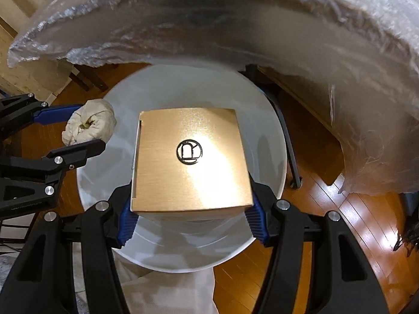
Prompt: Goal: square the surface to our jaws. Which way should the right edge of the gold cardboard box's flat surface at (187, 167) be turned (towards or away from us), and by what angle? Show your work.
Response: Normal (right, down, forward): x=0.05, y=-0.37, z=-0.93
Line between the fingertips: x=1.00, y=0.00, z=0.09
Result: turn it 2 degrees away from us

